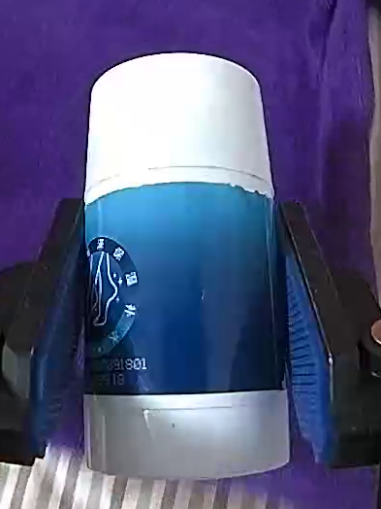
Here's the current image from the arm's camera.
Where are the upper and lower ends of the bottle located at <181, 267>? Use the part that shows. <175, 53> and <187, 479>
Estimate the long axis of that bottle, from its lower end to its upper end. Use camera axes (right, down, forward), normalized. x=-0.03, y=-0.99, z=0.17
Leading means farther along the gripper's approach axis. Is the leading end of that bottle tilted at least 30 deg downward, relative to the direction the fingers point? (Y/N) N
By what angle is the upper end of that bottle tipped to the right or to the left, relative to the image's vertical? Left by 2 deg.
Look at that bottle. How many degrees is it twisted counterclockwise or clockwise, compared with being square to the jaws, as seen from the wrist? CCW by 2 deg.
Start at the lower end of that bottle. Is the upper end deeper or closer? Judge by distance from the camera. Deeper.
